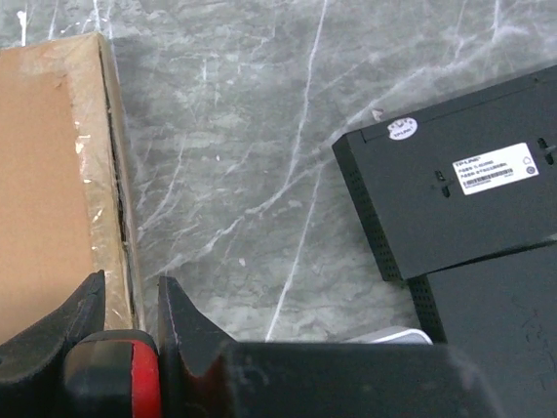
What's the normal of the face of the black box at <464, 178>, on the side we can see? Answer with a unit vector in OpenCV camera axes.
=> (0.20, -0.17, -0.97)
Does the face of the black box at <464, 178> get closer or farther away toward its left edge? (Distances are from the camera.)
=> closer
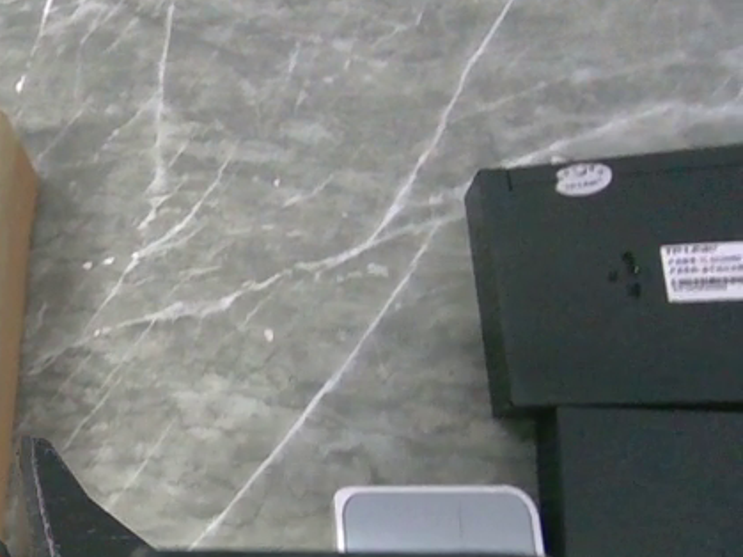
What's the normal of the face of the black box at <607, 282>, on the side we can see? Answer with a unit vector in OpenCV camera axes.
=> (0.10, -0.35, -0.93)
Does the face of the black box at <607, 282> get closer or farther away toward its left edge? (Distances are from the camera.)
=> closer
